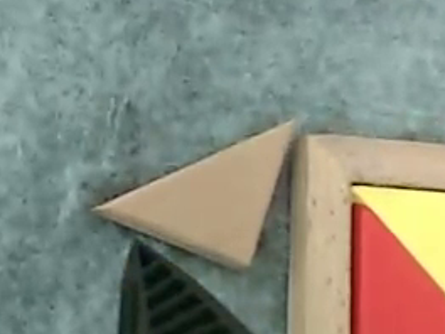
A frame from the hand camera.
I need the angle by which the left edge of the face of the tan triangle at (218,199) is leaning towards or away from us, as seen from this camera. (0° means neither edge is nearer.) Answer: 21° towards.
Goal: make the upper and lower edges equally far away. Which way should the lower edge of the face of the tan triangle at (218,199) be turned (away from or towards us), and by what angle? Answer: Turn it 8° away from us.
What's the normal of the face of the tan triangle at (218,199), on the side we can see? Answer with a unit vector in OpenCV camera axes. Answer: [0.35, -0.17, -0.92]
